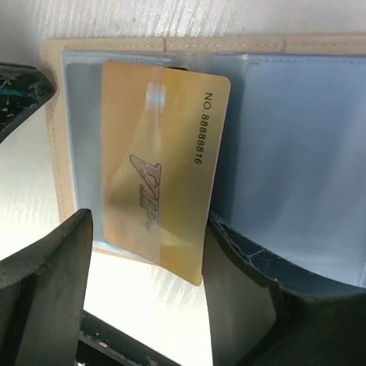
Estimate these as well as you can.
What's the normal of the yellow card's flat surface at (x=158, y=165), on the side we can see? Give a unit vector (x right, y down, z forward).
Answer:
x=-0.43, y=0.31, z=-0.85
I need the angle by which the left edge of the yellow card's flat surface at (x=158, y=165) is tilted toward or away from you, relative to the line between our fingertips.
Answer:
31° away
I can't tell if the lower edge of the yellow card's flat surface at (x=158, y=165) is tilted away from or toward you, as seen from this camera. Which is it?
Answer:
away
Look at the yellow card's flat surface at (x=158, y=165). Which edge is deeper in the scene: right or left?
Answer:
left
